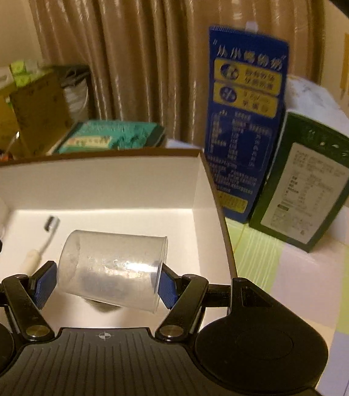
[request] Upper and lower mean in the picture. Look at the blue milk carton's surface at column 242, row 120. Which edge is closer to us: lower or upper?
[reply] Upper.
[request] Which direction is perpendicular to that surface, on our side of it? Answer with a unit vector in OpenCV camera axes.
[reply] x=-0.40, y=0.64, z=-0.66
